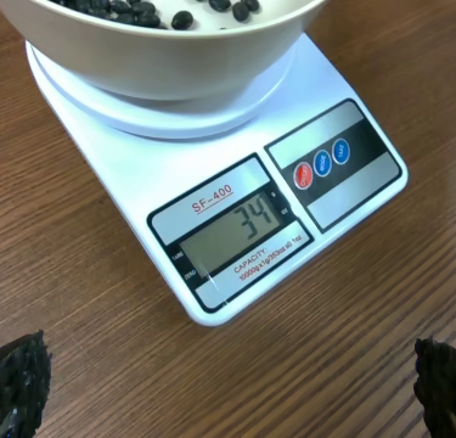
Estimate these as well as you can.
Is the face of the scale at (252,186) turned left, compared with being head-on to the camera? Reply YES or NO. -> NO
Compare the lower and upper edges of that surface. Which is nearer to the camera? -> Lower
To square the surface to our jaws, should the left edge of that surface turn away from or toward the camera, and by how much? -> Turn it 14° away from the camera
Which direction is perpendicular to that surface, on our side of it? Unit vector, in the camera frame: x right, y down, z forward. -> [0.22, -0.23, -0.95]
